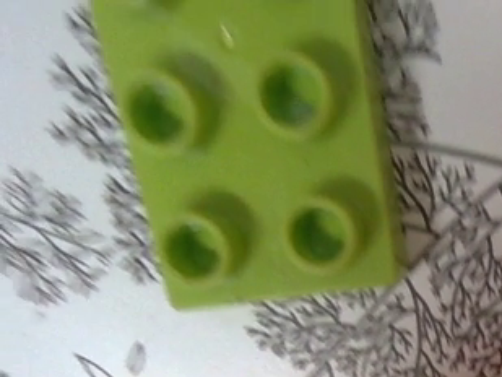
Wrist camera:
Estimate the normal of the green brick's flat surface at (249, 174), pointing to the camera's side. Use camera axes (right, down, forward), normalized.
(-0.39, 0.02, -0.92)

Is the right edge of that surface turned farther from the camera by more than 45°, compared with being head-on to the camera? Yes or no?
No.

